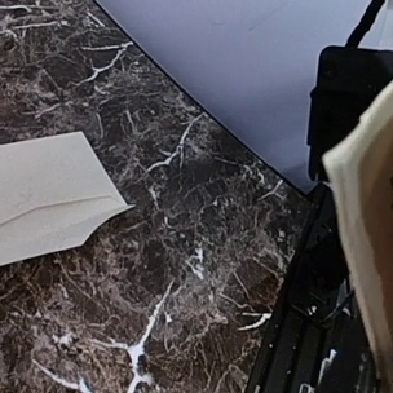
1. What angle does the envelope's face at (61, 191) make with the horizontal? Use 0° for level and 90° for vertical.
1°
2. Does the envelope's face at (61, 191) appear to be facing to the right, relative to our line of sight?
yes
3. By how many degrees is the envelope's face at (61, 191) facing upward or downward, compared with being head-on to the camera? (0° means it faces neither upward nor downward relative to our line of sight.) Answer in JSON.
{"direction": "up", "degrees": 37}
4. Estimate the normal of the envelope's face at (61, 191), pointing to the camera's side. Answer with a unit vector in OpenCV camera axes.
(0.48, -0.58, -0.65)
